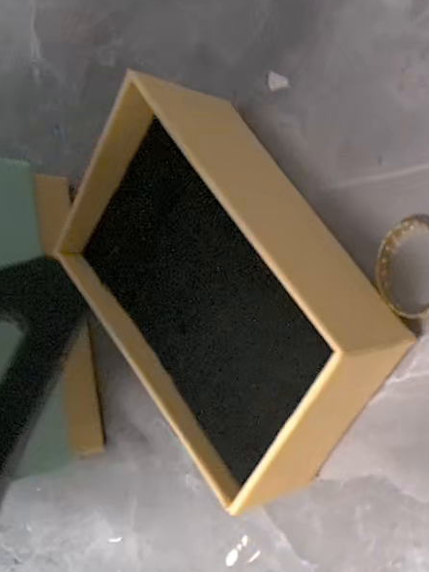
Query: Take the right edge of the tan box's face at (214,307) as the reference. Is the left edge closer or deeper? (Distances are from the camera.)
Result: deeper
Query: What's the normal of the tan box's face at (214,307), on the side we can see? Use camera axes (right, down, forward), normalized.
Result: x=-0.74, y=0.02, z=-0.68
